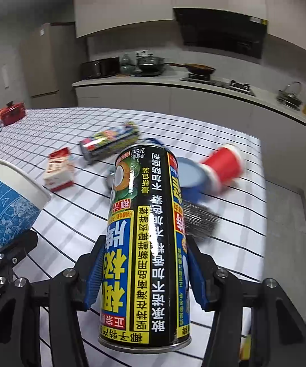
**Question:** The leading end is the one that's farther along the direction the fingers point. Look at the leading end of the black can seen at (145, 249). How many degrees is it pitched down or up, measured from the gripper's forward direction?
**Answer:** 44 degrees up.

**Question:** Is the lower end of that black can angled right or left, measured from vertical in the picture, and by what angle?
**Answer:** 0 degrees.

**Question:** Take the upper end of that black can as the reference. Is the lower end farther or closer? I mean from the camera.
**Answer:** Closer.

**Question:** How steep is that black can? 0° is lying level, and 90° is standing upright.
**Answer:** 13 degrees.

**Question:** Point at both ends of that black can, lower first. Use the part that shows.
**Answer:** (145, 353) and (145, 142)

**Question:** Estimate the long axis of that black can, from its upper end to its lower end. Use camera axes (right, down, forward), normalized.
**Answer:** x=0.02, y=0.82, z=-0.57

